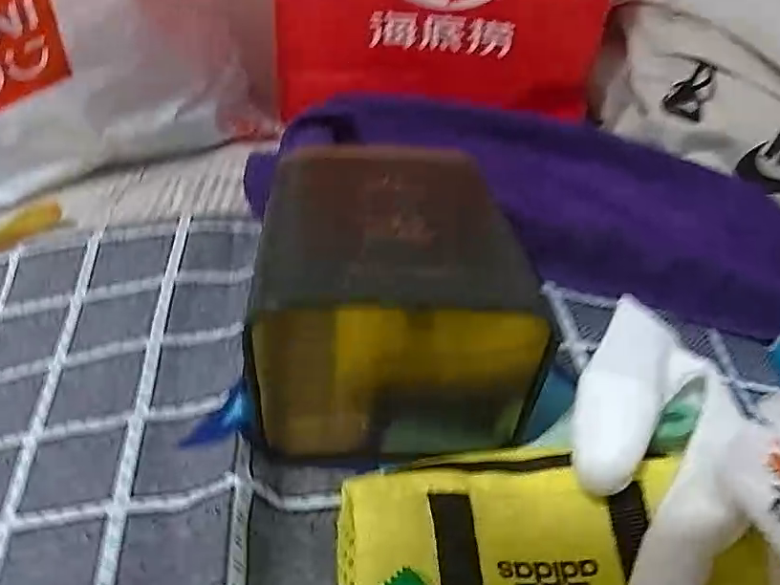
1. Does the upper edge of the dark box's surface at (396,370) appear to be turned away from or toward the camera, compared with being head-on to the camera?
Toward.
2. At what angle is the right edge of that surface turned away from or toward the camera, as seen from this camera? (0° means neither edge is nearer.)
5° away.
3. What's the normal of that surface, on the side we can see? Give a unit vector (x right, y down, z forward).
[0.06, 0.56, -0.83]
